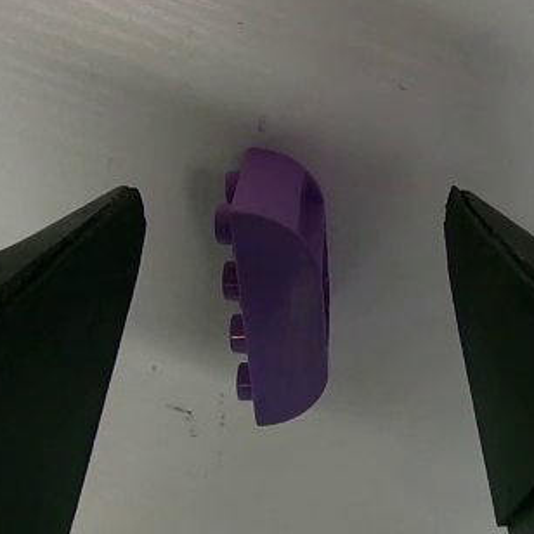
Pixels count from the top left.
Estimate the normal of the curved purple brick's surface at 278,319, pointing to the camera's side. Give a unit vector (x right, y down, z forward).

[-0.07, 0.58, -0.81]

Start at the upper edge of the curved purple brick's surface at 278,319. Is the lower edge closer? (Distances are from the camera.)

Nope.

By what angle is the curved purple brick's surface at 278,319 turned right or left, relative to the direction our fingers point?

0 deg.

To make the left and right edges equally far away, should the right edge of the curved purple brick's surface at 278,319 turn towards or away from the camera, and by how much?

Turn it away from the camera by 4 deg.

